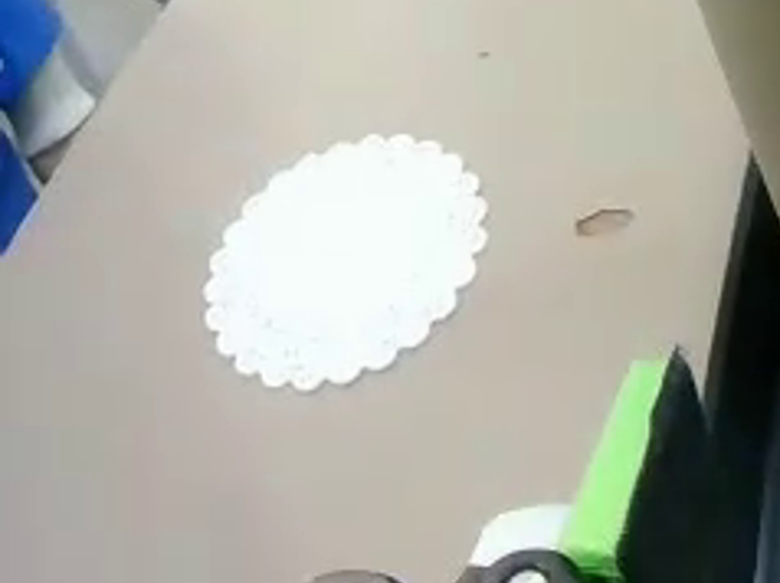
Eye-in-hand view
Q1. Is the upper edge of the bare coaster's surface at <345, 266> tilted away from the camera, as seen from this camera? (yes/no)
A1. Yes.

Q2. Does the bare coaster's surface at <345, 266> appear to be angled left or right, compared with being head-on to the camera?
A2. Left.

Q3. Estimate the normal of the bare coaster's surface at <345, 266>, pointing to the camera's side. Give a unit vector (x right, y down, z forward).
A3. x=-0.41, y=-0.62, z=-0.67

